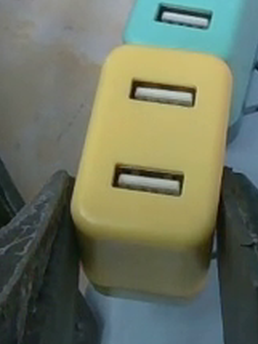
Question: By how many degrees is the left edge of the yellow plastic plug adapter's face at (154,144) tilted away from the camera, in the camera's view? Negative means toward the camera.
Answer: 0

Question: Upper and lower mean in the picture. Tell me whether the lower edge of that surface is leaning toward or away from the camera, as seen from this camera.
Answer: toward the camera

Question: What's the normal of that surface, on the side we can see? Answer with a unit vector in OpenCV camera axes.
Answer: x=-0.04, y=-0.39, z=-0.92

